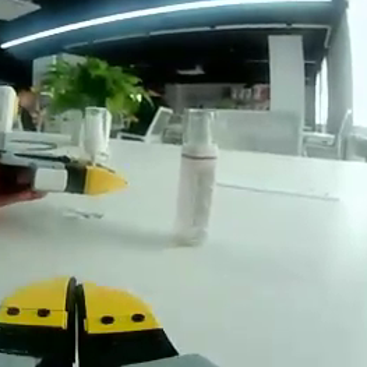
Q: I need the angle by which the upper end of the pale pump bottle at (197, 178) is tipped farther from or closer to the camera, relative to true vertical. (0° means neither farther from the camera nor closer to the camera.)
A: farther from the camera by 1 degree
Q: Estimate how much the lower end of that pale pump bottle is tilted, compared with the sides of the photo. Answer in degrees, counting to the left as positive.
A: 5
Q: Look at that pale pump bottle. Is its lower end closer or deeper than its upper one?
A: deeper
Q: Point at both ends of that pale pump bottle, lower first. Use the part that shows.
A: (189, 245) and (201, 109)
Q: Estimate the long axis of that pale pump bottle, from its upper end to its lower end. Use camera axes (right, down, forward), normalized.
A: [-0.08, 0.98, 0.20]
